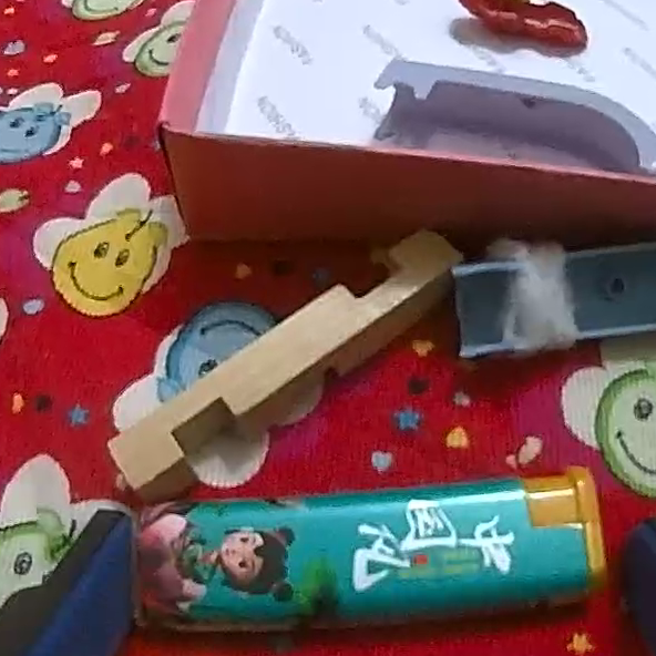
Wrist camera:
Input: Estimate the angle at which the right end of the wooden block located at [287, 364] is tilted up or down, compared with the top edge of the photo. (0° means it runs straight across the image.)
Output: 32 degrees up
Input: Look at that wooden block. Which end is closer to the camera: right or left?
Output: left
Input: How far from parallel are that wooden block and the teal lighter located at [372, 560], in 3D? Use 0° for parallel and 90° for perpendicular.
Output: 31 degrees
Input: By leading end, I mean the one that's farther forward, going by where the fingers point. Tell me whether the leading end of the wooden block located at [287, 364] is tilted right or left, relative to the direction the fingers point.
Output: right
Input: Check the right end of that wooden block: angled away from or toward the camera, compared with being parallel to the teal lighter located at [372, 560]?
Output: away
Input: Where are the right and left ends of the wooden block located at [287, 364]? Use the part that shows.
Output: [461, 257] and [114, 473]
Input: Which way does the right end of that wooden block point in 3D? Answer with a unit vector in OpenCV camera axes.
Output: (0.83, -0.51, 0.24)
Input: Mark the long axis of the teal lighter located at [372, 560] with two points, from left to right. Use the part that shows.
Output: [142, 570] and [602, 532]
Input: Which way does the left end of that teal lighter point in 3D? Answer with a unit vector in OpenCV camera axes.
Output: (-1.00, 0.08, 0.05)
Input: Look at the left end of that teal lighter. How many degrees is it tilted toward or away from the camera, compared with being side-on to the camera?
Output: 1 degree away
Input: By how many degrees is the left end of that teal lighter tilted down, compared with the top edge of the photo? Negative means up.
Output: 5
